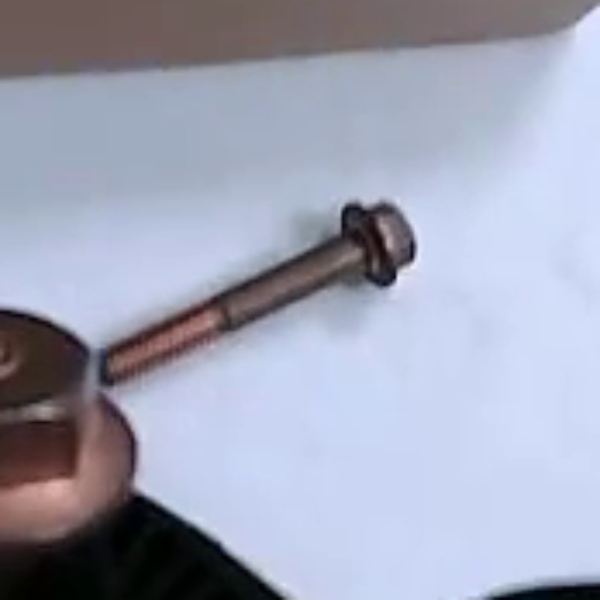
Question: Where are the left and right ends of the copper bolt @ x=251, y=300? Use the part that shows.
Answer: x=97, y=372 and x=410, y=225

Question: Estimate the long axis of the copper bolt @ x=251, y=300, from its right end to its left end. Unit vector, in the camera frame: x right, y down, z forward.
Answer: (-0.84, 0.41, -0.35)

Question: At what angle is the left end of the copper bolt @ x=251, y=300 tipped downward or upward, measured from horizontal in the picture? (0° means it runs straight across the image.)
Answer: downward by 25 deg

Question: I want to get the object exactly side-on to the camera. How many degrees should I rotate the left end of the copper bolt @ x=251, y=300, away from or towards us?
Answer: turn it away from us by 19 deg

